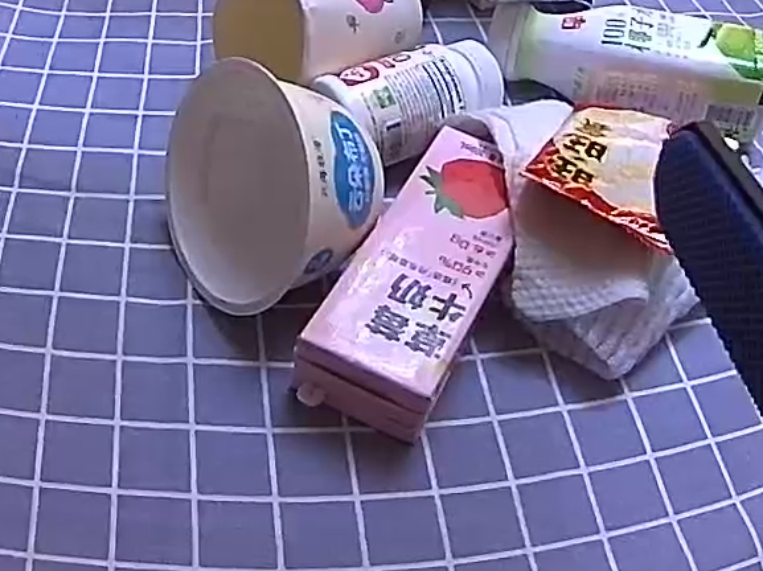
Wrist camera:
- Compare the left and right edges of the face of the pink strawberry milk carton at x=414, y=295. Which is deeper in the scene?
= Right.
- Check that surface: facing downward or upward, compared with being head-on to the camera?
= Up.
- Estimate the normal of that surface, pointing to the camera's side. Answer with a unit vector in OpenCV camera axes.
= [0.10, -0.60, -0.80]
